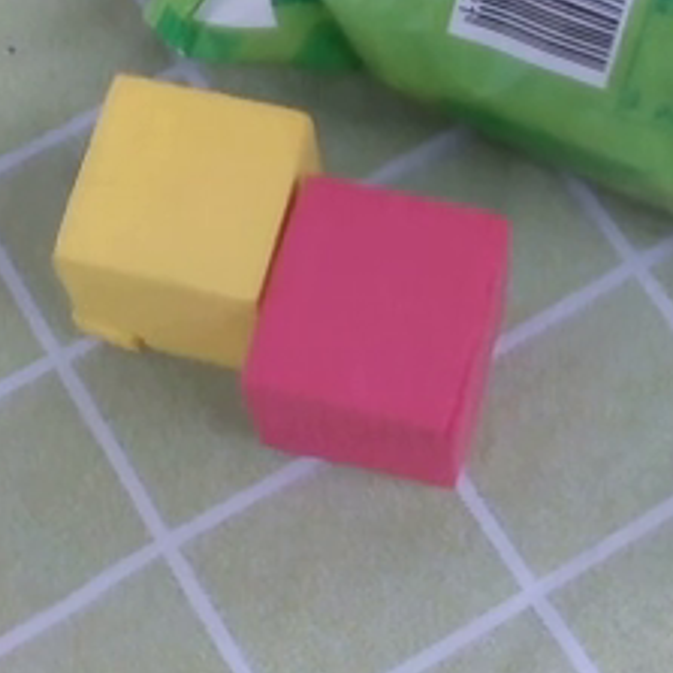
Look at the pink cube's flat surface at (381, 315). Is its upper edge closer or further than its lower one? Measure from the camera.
further
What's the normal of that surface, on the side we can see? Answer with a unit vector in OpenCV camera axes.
x=-0.09, y=-0.34, z=-0.94
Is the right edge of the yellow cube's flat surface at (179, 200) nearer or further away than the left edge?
nearer
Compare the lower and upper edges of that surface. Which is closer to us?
lower
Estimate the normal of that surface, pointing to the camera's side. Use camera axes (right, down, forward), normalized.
x=-0.07, y=-0.36, z=-0.93
